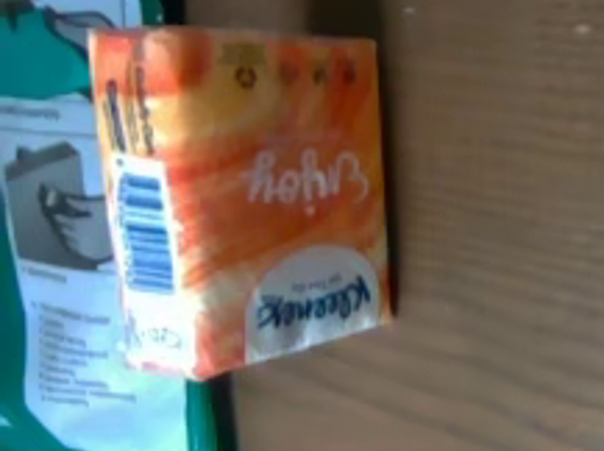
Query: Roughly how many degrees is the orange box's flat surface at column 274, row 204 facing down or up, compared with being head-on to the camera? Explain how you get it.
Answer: Normal (right, down, forward): [0.58, 0.10, -0.81]
Result: Down by 6°.
